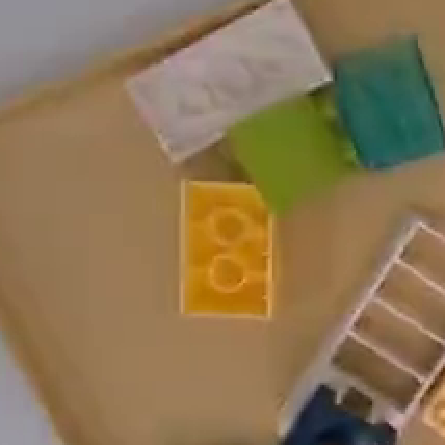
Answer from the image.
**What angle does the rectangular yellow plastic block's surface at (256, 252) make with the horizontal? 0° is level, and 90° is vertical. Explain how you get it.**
Normal (right, down, forward): [-0.26, 0.05, -0.96]
Up: [-0.25, 0.07, -0.97]
Result: 1 degree

